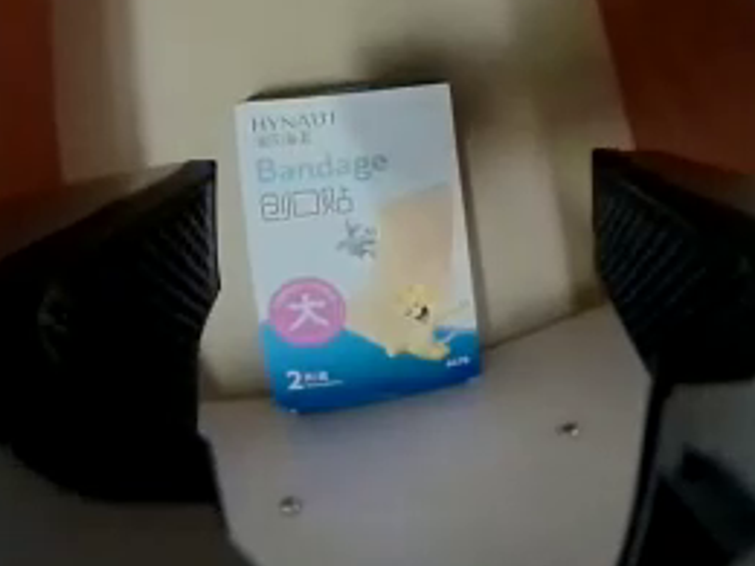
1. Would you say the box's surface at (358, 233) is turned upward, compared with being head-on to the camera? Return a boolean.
False
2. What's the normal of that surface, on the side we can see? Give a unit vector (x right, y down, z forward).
(0.08, 0.41, -0.91)
